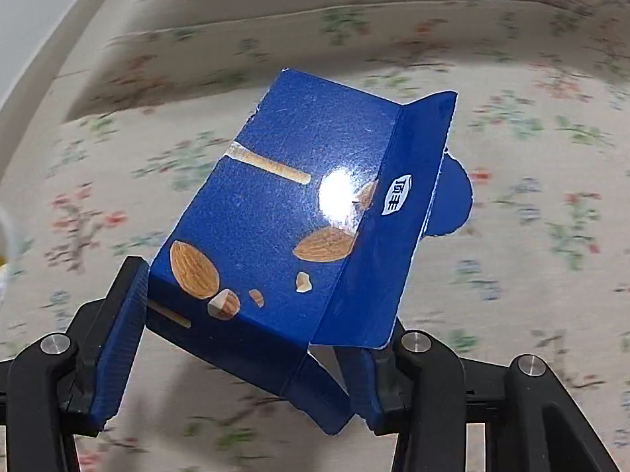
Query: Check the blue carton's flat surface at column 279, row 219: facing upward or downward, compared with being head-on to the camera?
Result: Up
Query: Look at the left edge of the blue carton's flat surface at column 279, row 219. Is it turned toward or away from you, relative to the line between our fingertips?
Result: Away
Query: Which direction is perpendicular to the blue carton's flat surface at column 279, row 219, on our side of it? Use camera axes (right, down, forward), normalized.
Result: (-0.03, -0.49, -0.87)
